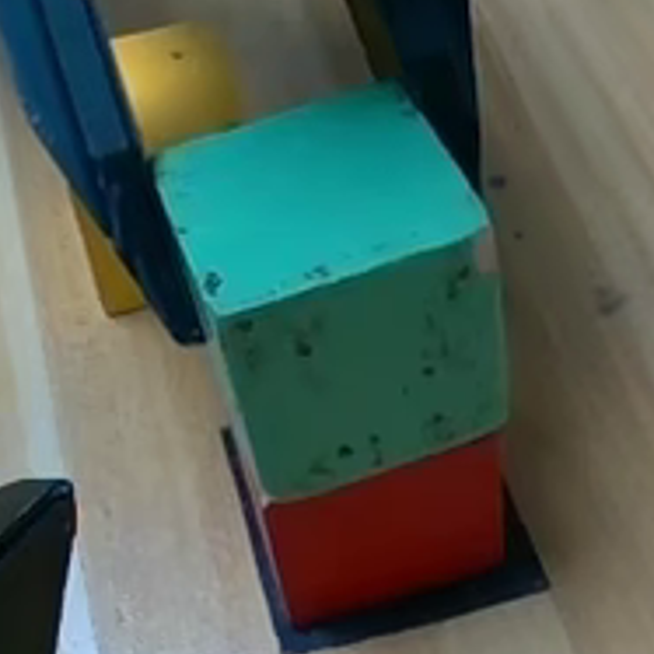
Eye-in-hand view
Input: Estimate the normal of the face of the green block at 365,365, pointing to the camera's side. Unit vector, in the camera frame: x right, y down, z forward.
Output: (0.27, 0.61, -0.74)
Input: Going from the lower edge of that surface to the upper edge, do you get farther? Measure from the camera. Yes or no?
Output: no
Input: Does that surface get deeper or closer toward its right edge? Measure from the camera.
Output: deeper
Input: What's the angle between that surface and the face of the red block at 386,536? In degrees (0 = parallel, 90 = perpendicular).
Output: 4 degrees
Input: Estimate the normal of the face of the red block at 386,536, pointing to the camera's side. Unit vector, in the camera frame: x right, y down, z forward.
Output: (0.27, 0.66, -0.70)
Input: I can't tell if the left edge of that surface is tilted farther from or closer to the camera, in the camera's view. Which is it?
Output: closer to the camera
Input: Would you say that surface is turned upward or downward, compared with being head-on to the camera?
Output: downward
